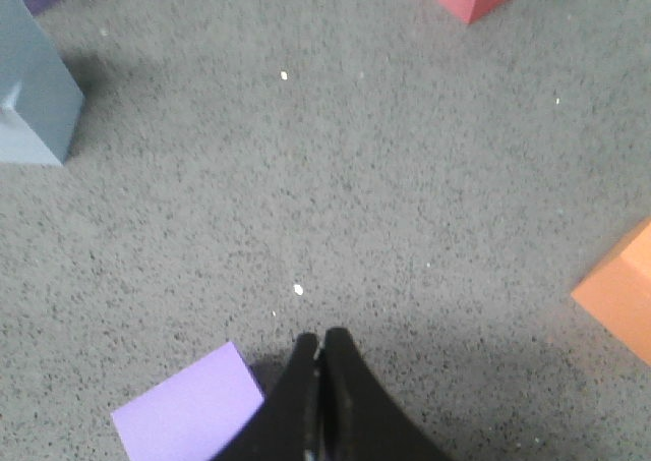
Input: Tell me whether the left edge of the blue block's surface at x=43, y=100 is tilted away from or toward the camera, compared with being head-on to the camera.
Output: Toward.
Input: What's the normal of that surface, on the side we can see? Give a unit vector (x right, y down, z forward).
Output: (1.00, 0.05, -0.02)
